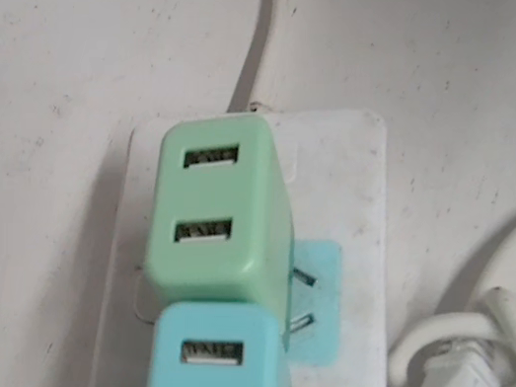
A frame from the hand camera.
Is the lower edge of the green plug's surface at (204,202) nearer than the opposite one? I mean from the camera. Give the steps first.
Normal (right, down, forward): x=-0.14, y=-0.56, z=-0.82
Result: Yes
